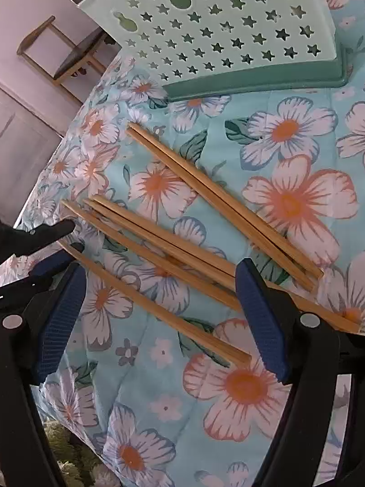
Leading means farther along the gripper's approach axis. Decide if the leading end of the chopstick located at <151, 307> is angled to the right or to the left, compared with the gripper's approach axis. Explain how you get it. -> Ends: left <58, 241>; right <250, 363>
Axis, right to left (right, down, forward): (-0.73, -0.28, 0.62)
Fingers: (-0.09, -0.41, 0.91)
Result: To the left.
